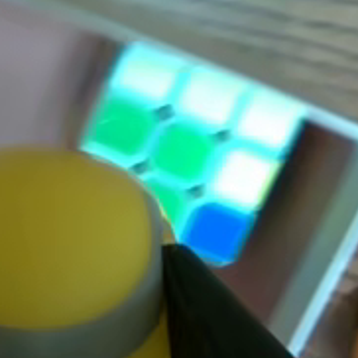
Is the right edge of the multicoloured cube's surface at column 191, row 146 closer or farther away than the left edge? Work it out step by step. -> Normal (right, down, forward): x=0.14, y=0.39, z=-0.91
Result: farther away
